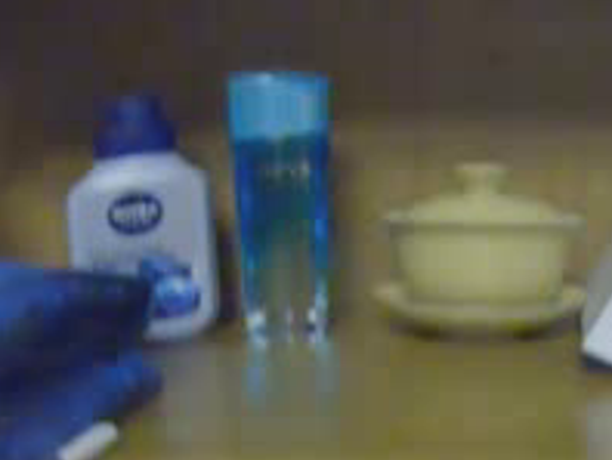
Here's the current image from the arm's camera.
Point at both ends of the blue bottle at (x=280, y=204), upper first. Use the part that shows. (x=273, y=68) and (x=291, y=344)
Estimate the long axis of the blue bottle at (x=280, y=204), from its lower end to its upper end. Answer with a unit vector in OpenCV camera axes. [-0.07, -0.97, -0.23]
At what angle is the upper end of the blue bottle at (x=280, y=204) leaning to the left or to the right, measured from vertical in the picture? to the left by 4°
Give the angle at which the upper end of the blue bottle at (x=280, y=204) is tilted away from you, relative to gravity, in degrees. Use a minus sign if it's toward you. -5
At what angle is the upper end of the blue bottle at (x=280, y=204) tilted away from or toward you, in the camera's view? toward me by 12°
